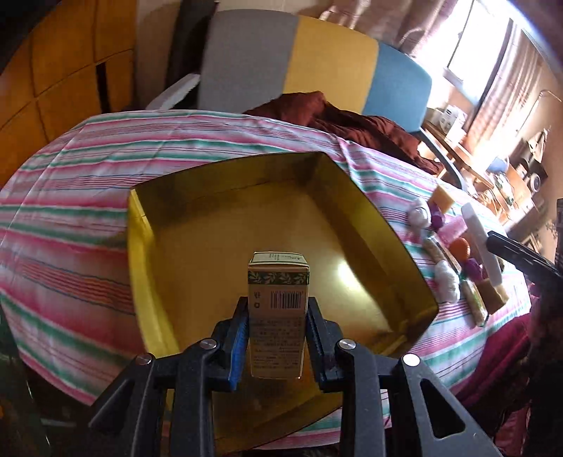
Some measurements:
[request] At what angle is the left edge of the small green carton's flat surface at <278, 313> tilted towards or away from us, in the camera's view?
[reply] away by 3 degrees
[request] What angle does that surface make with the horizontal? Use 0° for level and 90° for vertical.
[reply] 39 degrees
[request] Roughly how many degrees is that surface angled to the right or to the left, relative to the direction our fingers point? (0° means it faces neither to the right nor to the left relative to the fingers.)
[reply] left by 4 degrees
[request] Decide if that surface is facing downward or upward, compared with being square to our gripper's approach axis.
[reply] up
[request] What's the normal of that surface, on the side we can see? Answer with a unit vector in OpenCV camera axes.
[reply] (-0.03, 0.00, -1.00)
